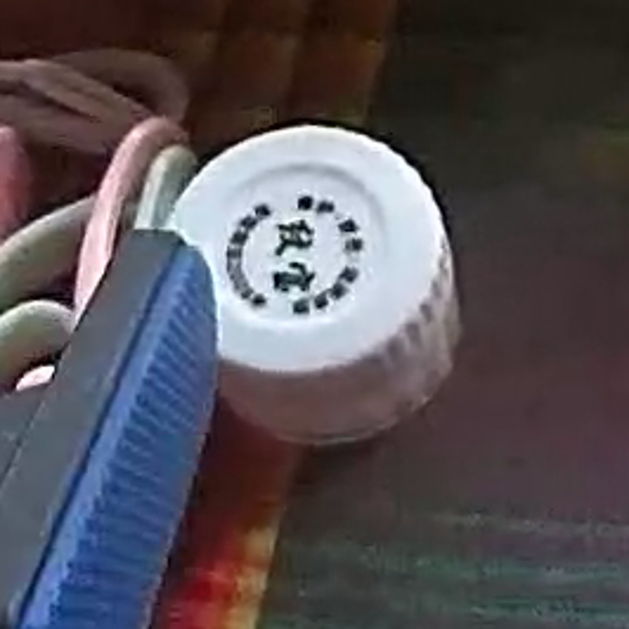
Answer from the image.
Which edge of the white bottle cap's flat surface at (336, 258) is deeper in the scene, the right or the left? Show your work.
Normal (right, down, forward): (-0.19, -0.41, -0.89)
Result: The left edge.
